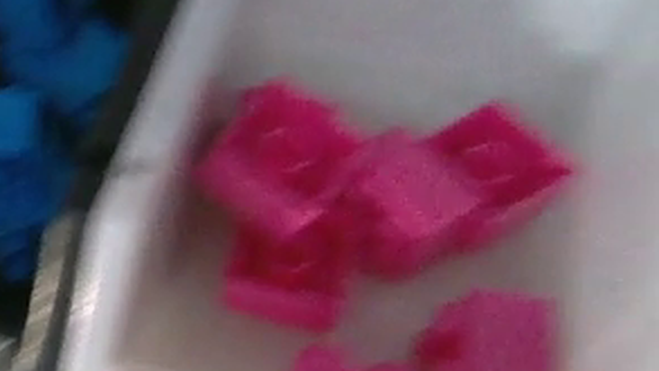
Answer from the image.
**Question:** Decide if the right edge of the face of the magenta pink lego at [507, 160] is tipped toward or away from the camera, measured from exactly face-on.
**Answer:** Away from the camera

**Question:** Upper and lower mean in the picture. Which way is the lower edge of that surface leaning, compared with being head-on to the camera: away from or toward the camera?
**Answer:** Toward the camera

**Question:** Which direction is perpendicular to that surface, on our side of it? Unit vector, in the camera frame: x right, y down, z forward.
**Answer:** x=0.13, y=-0.44, z=-0.89

